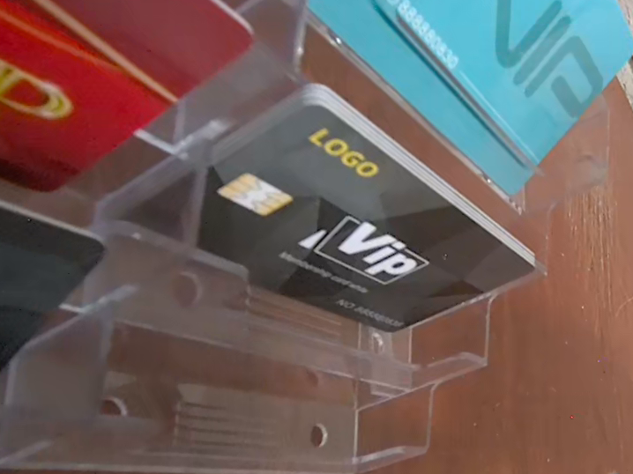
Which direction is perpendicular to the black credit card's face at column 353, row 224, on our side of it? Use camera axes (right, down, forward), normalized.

x=0.07, y=0.85, z=-0.52

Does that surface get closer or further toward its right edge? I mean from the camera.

Further.

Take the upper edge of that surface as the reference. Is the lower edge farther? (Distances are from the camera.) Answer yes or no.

Yes.

